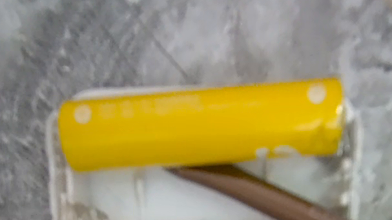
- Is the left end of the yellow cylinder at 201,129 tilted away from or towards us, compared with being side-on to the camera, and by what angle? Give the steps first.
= Ends: left 59,138; right 343,121
Axis, right to left (right, down, forward): (-0.99, 0.06, 0.13)
Result: 7 degrees away from us
